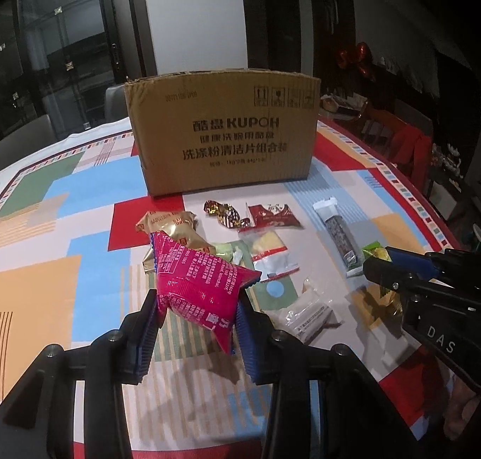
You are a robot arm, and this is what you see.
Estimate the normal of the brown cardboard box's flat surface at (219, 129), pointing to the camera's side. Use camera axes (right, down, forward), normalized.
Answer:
x=0.26, y=0.69, z=-0.67
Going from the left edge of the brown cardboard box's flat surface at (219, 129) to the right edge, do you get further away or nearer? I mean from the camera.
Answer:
further away
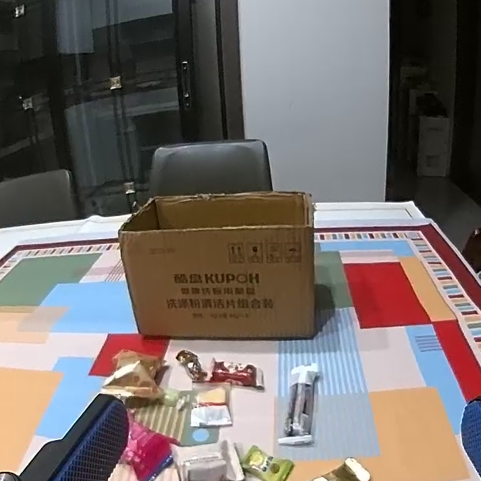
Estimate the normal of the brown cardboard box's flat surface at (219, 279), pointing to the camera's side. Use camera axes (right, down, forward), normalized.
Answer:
x=-0.14, y=0.39, z=-0.91
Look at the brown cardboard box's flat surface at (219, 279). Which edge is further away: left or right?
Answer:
the left edge
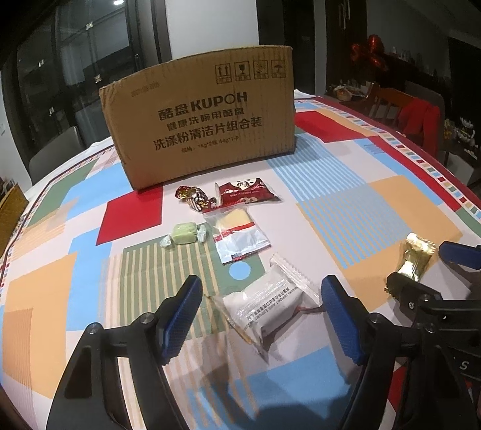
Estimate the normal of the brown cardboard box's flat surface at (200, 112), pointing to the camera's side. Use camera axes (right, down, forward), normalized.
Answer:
x=0.22, y=0.64, z=-0.74
